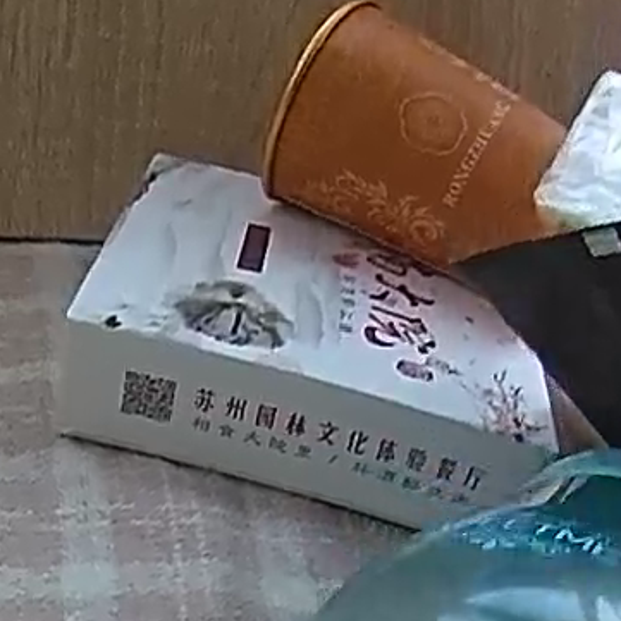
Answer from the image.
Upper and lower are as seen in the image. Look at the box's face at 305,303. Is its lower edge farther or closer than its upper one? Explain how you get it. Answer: Normal (right, down, forward): x=0.22, y=-0.86, z=-0.47
Result: closer
